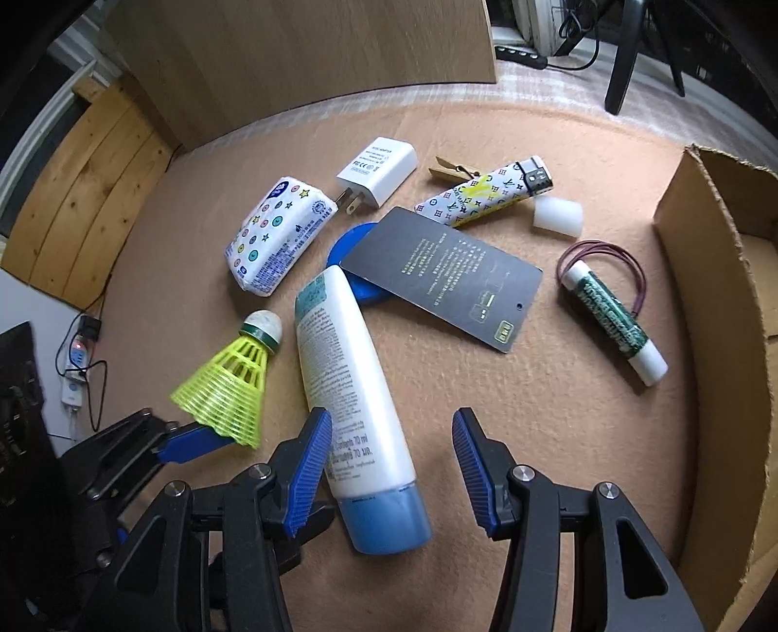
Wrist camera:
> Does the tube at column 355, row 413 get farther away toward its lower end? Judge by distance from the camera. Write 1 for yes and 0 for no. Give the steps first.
Ends: lower column 402, row 552; upper column 316, row 269
Axis, upper to lower (right, down, forward): (0.30, 0.88, -0.38)
Result: 0
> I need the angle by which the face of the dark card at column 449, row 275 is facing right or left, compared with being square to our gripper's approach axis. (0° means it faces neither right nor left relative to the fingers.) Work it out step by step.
Normal (right, down, forward): (-0.15, -0.27, -0.95)
Fingers: (0.00, -0.19, 0.98)
Result: 10° left.
